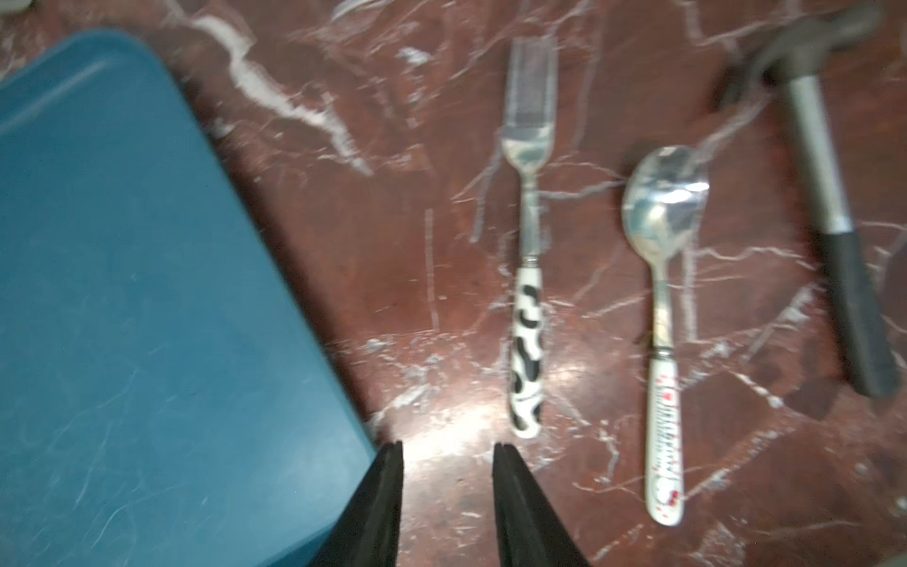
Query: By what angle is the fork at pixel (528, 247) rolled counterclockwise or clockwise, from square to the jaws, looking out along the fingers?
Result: 0 degrees
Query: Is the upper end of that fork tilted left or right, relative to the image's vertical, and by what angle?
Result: 0 degrees
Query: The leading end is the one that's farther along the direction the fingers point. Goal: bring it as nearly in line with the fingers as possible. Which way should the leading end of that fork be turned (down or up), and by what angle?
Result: turn it 63 degrees down
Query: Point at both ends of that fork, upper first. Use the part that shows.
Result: (529, 35) and (526, 438)
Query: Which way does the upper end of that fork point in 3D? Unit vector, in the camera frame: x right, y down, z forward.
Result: [0.01, -1.00, 0.00]
